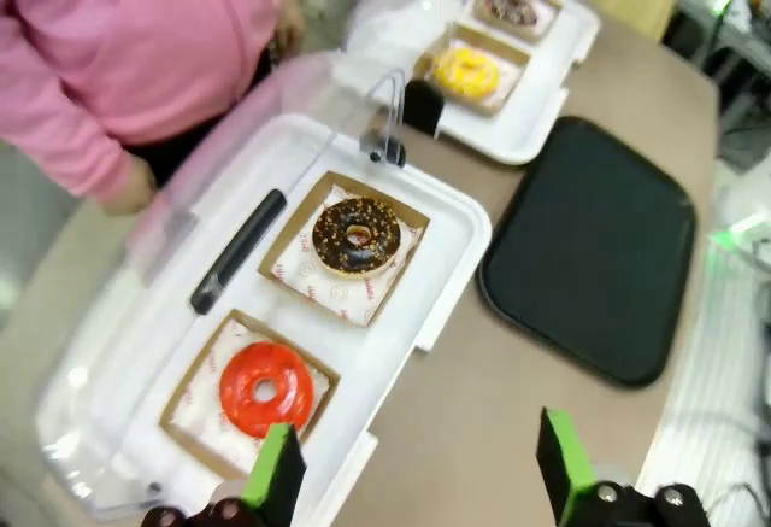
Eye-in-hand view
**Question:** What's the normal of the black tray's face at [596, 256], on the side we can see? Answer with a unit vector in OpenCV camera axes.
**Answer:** x=0.06, y=-0.38, z=-0.92

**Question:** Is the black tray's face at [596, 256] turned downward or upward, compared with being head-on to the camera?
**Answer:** upward

